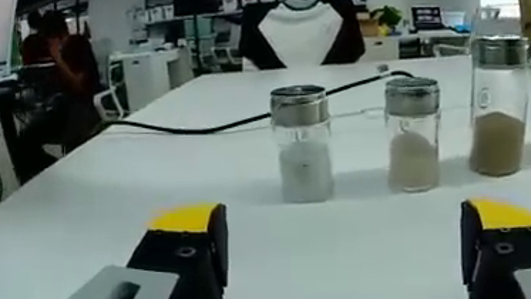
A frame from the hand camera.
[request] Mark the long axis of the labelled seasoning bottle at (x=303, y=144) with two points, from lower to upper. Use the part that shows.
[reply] (x=309, y=202) and (x=299, y=85)
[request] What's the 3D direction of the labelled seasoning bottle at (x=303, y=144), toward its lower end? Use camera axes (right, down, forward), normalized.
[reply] x=0.11, y=0.93, z=0.34
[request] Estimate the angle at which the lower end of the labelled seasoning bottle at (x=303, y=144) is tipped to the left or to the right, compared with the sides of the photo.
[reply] right by 5°
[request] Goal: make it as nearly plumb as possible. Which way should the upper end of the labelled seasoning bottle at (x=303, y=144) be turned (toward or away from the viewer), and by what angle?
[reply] turn it toward the viewer by 3°
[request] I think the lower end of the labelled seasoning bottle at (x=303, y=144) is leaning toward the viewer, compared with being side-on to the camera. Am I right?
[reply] no
